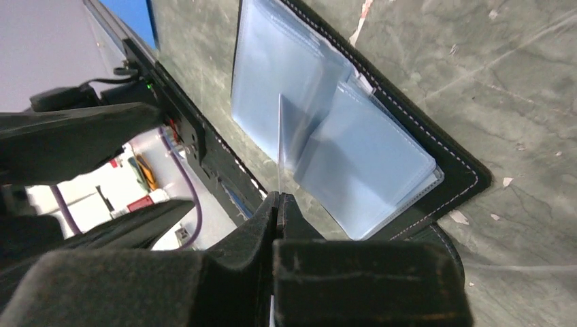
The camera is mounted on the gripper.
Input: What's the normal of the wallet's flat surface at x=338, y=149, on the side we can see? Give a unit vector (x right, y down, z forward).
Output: [-0.69, 0.46, -0.55]
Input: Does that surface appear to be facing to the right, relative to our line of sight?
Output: nope
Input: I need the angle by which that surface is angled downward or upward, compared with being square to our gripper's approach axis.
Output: upward by 11 degrees
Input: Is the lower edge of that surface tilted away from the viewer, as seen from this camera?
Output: yep
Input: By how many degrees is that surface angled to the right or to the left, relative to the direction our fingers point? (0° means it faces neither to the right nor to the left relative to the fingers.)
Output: to the left by 43 degrees
